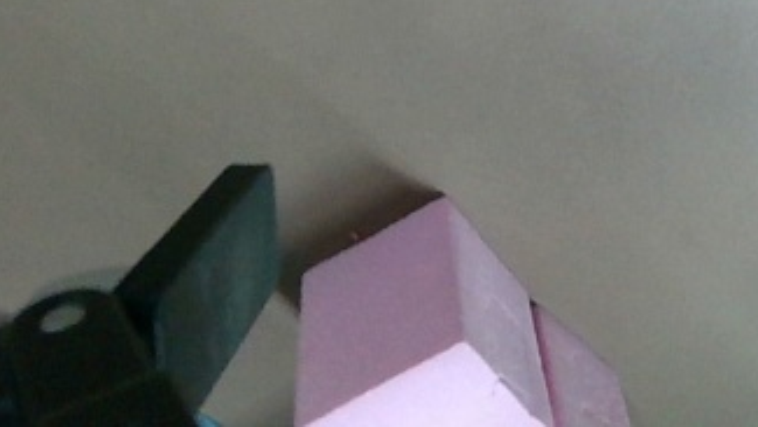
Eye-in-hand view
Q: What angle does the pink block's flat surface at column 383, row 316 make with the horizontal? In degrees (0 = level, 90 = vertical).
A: 86°
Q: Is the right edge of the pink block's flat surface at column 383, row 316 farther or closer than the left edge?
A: Closer
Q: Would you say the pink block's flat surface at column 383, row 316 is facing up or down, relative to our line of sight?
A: Up
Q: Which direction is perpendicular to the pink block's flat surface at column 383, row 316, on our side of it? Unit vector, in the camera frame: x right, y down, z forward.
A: x=-0.55, y=-0.63, z=-0.54
